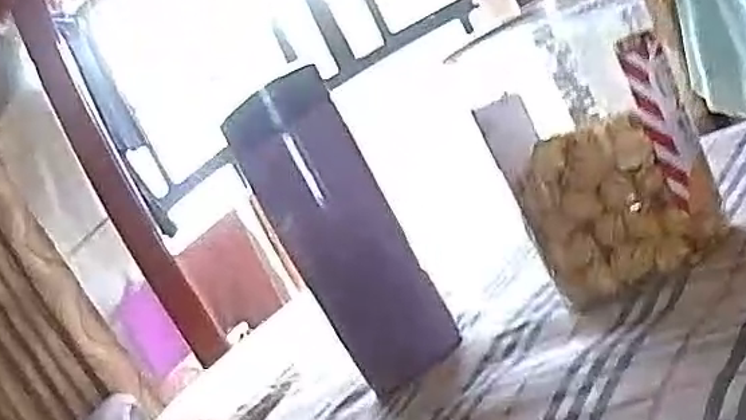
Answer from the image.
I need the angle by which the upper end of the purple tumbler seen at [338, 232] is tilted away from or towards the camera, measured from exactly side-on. 1 degree away
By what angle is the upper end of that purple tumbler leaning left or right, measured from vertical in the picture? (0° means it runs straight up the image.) 31 degrees left
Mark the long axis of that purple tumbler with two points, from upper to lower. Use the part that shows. [257, 89] and [427, 375]
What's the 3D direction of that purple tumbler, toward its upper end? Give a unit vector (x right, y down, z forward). x=-0.53, y=-0.85, z=0.01
